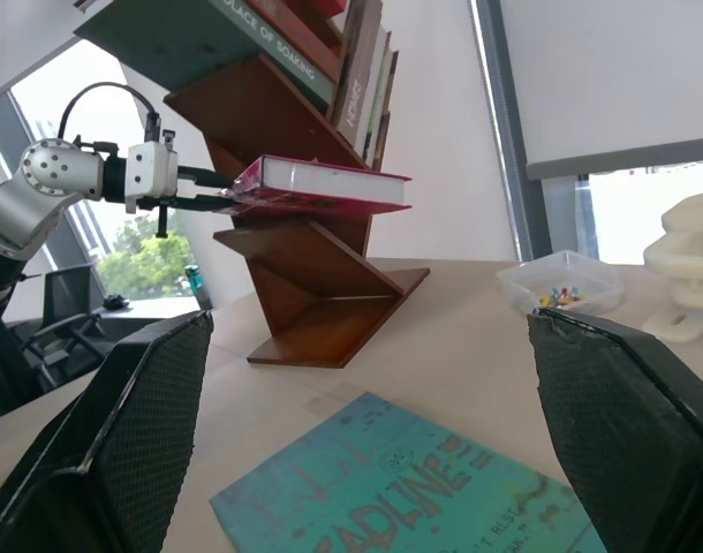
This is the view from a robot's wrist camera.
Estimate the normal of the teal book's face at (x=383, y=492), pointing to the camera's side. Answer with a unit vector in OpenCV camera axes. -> (-0.25, -0.91, -0.34)
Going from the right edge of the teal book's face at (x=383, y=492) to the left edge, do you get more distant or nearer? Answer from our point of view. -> More distant.
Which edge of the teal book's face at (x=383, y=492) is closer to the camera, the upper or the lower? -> Lower.
